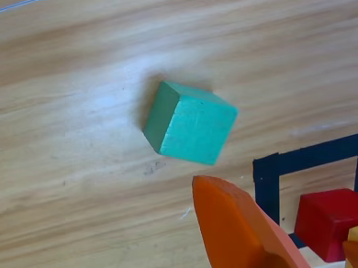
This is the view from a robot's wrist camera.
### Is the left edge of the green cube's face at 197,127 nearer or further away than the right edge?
Nearer

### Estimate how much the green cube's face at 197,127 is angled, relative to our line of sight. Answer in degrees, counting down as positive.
21

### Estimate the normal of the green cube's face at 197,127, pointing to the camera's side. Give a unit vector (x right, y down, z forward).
[0.31, 0.34, -0.89]

